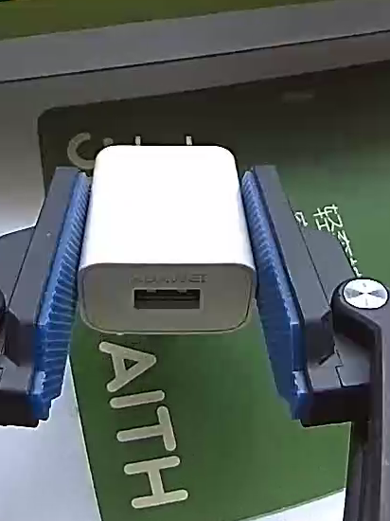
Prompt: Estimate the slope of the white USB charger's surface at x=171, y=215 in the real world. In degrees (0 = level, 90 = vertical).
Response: 23 deg.

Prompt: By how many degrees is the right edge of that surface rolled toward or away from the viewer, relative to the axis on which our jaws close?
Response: Toward the viewer by 2 deg.

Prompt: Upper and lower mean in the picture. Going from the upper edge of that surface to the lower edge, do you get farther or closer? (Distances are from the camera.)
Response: Closer.

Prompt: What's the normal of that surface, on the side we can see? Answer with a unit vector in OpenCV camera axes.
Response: x=0.01, y=-0.64, z=-0.76

